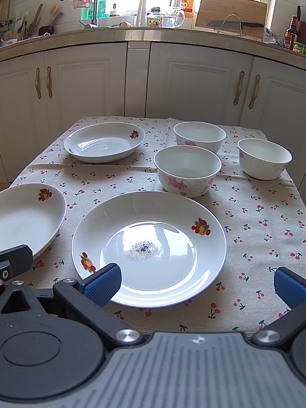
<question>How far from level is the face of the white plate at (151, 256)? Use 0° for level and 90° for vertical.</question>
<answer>1 degree</answer>
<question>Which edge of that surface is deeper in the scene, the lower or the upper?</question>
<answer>upper</answer>
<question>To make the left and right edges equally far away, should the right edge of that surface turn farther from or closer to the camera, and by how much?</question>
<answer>turn it 3 degrees farther from the camera</answer>
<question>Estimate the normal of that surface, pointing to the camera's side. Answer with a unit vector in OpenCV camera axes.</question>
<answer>(-0.01, -0.78, -0.63)</answer>
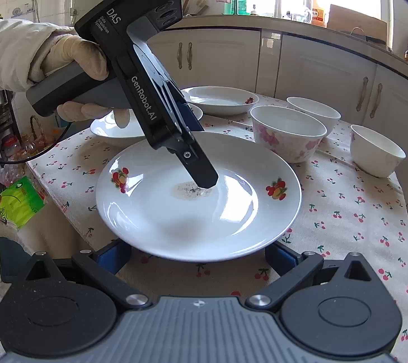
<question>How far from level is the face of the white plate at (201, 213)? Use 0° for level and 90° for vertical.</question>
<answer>3 degrees</answer>
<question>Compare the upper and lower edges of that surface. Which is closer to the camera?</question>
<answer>lower</answer>
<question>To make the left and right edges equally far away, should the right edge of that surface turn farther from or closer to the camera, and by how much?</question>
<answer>0 degrees</answer>
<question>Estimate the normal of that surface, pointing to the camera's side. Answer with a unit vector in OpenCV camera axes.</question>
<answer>(0.00, -0.77, -0.64)</answer>
